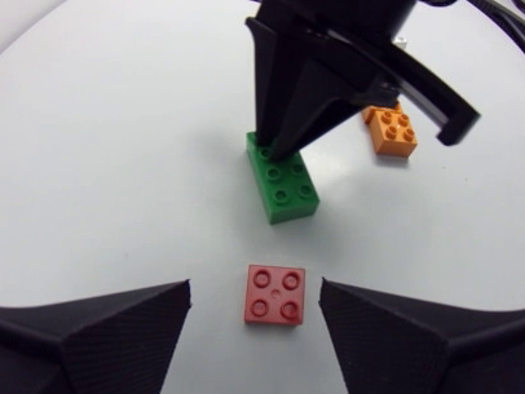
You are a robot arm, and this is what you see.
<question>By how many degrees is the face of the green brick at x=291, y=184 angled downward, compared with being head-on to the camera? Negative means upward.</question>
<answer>-26</answer>
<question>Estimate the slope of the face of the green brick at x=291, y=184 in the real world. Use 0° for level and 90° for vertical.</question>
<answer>5 deg.</answer>
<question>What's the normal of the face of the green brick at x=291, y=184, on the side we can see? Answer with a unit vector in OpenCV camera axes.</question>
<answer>(0.03, -0.39, -0.92)</answer>
